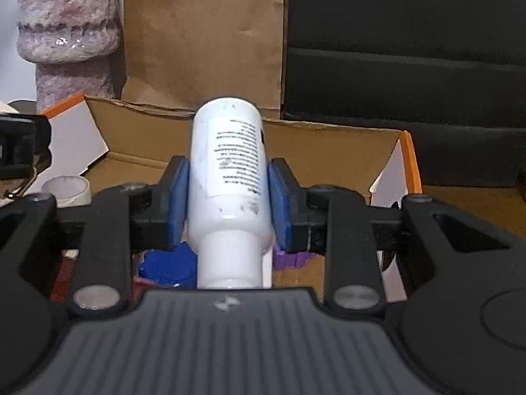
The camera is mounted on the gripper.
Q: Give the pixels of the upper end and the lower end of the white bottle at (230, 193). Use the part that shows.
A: (228, 97) and (231, 288)
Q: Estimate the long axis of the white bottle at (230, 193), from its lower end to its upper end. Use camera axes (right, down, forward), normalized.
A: [-0.07, -0.72, 0.69]
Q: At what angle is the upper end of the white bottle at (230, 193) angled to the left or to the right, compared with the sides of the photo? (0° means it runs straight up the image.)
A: To the left by 1°.
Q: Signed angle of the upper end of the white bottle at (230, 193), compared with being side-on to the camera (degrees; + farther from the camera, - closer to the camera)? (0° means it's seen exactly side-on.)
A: 47
